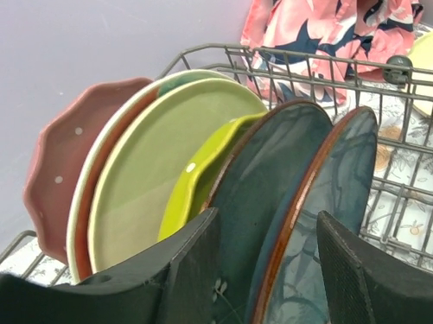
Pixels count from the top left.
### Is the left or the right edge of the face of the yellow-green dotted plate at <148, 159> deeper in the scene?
Right

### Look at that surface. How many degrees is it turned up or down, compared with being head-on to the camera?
Down by 10 degrees

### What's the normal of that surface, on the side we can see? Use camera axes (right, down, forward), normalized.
[0.73, 0.15, -0.67]

